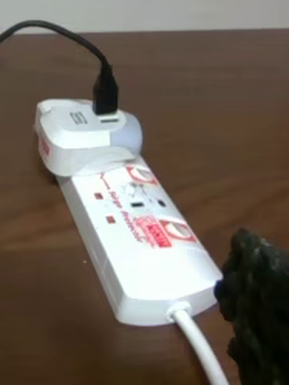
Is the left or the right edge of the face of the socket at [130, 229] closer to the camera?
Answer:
The left edge
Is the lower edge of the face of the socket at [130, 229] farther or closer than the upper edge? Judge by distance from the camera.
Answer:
Closer
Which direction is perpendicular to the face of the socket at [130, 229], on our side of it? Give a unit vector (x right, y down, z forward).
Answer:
(0.16, -0.75, -0.64)
